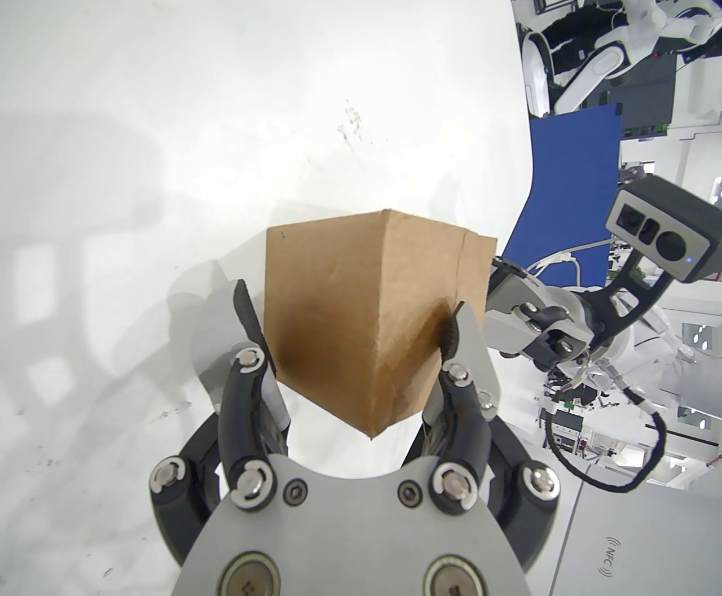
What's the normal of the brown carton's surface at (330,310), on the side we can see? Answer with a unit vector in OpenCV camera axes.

(-0.65, 0.05, -0.76)

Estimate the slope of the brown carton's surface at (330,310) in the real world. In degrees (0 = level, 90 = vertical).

88°

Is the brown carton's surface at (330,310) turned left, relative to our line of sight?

Yep

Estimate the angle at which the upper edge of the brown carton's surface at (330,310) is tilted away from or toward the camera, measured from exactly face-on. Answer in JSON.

{"direction": "toward", "degrees": 7}

